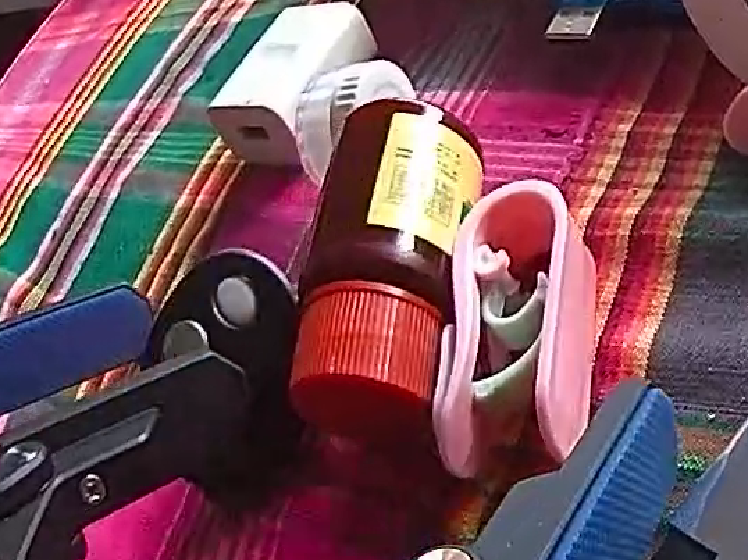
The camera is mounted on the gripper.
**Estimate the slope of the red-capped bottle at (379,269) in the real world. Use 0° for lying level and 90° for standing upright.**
6 deg

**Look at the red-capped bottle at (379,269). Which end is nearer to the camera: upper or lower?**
lower

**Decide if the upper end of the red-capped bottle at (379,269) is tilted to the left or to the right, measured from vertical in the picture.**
right

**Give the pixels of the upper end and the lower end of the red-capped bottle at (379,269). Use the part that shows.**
(418,99) and (354,441)

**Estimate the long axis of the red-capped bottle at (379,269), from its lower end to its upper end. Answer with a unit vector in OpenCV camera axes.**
x=0.19, y=-0.88, z=0.44

